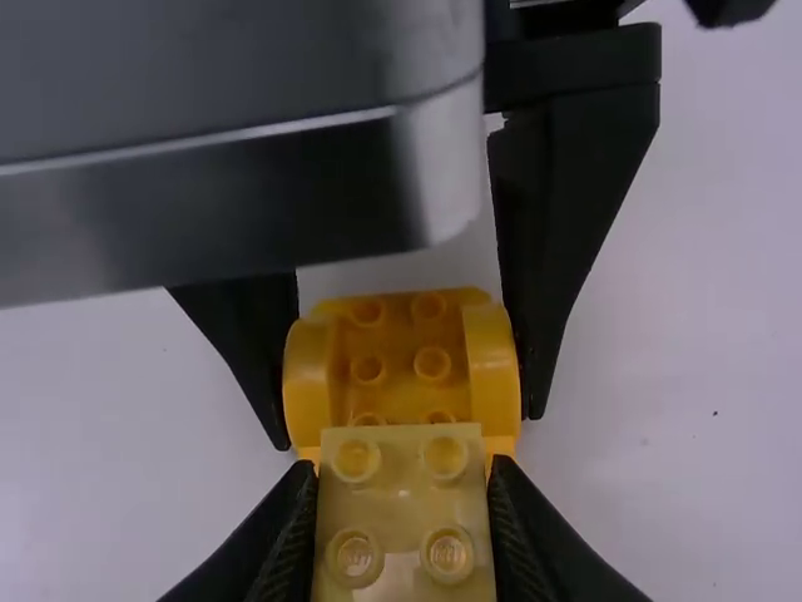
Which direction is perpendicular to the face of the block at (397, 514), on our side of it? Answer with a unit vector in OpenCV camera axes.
(-0.07, -0.57, -0.82)
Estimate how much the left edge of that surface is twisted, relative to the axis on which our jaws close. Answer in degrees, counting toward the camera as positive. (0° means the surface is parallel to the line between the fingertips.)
-3
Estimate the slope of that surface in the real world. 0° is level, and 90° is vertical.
3 deg.
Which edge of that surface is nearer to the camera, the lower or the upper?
Lower.
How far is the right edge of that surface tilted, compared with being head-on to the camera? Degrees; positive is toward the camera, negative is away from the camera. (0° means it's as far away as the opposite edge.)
5
